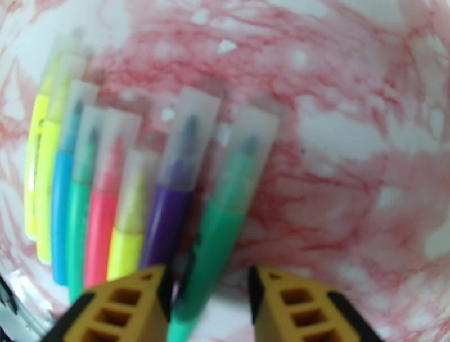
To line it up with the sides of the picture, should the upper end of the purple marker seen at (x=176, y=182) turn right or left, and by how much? turn it left by 16°
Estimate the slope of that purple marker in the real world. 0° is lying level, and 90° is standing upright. 11°
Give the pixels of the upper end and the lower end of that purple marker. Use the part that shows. (x=204, y=91) and (x=152, y=271)
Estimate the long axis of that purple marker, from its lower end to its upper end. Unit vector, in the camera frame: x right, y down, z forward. (0.29, -0.96, 0.00)
